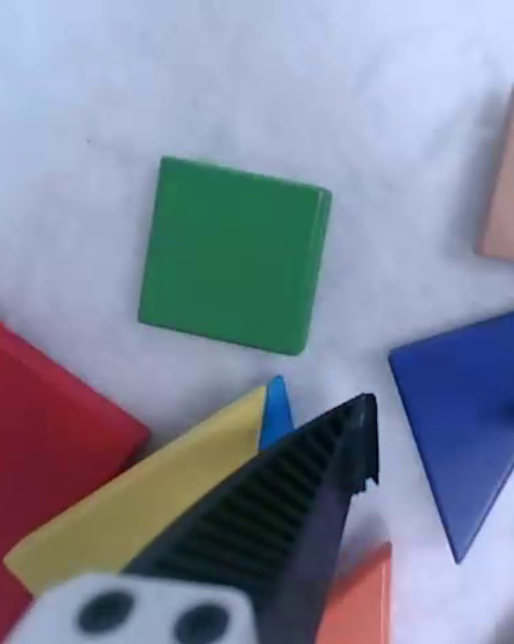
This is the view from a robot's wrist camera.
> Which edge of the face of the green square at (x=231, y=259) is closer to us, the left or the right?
Right
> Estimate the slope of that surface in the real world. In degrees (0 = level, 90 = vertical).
1 deg
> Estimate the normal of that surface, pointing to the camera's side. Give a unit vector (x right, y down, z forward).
(-0.28, 0.12, -0.95)
